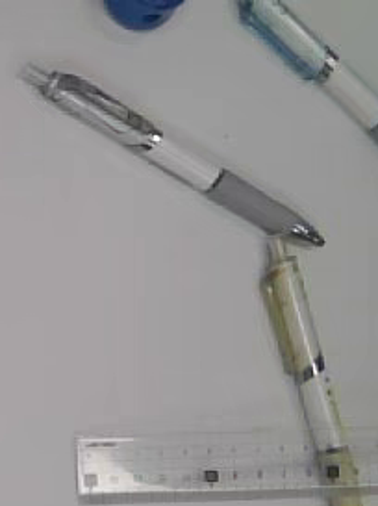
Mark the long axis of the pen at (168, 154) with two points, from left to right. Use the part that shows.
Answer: (26, 64) and (319, 248)
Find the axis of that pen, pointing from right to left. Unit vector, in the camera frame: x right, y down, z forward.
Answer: (-0.79, -0.55, -0.26)
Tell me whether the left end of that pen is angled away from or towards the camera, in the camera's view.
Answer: towards the camera
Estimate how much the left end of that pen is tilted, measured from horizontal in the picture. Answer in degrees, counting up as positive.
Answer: 32
